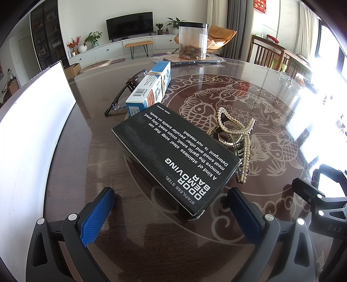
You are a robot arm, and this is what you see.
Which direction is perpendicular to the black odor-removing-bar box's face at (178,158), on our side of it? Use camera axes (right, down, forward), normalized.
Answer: x=0.01, y=-0.63, z=-0.78
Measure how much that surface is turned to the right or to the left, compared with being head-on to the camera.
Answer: to the right by 3 deg
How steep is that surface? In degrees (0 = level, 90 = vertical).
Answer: 1 deg
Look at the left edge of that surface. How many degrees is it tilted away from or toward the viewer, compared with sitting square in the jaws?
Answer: away from the viewer by 1 deg
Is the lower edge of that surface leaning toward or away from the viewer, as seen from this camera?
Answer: toward the viewer
